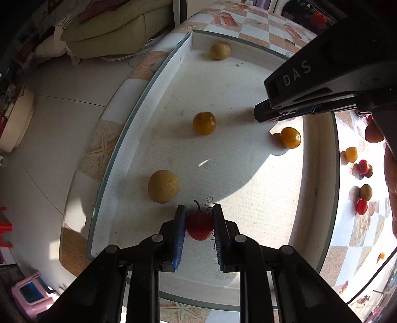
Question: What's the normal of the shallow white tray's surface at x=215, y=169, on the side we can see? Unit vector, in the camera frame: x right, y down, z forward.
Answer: x=0.01, y=-0.27, z=-0.96

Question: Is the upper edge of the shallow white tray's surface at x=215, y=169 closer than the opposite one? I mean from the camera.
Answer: No.

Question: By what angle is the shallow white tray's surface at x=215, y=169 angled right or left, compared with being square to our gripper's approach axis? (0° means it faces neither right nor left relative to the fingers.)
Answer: Right by 1°.

